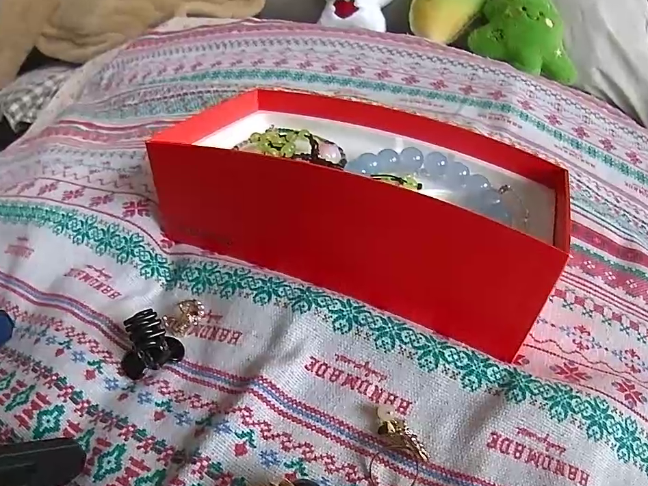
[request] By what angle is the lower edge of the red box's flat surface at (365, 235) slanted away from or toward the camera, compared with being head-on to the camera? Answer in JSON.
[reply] {"direction": "away", "degrees": 30}
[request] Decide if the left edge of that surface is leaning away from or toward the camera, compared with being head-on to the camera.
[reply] Away.
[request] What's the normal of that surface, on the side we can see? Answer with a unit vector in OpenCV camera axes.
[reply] [-0.46, 0.48, -0.75]
